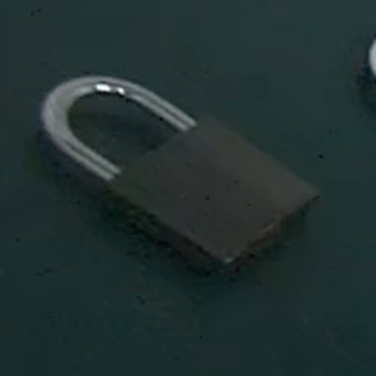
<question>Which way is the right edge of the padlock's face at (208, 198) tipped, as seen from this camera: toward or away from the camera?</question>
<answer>Away from the camera</answer>
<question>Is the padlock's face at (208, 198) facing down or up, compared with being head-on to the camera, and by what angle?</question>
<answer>Up by 29°</answer>
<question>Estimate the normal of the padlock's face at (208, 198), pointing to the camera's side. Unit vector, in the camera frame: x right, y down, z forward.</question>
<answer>(0.15, -0.49, -0.86)</answer>
